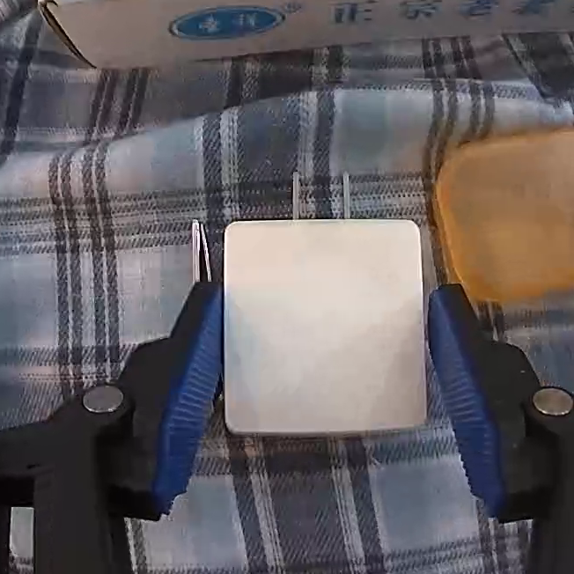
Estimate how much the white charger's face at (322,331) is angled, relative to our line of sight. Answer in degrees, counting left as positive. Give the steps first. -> Normal (right, down, forward): [-0.06, -0.08, -1.00]
Result: 0
